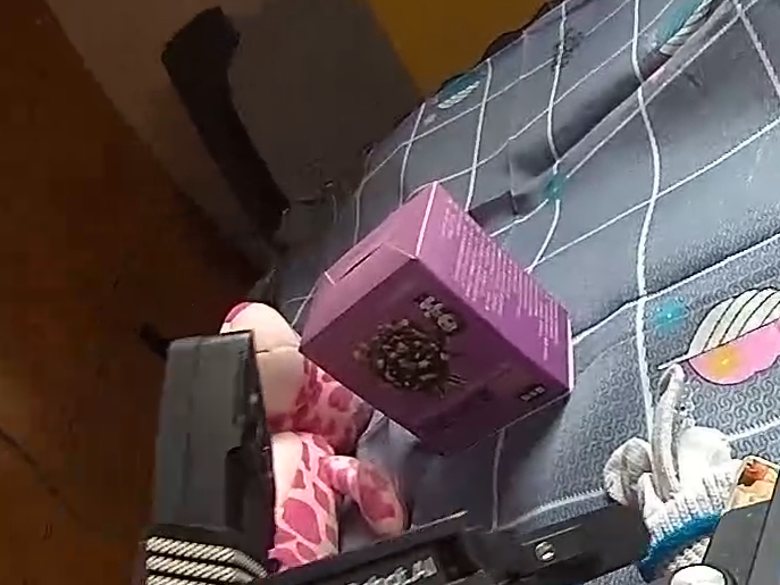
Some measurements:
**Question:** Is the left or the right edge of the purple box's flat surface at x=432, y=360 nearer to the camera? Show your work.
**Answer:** Normal (right, down, forward): [-0.20, 0.67, -0.71]
Result: The right edge

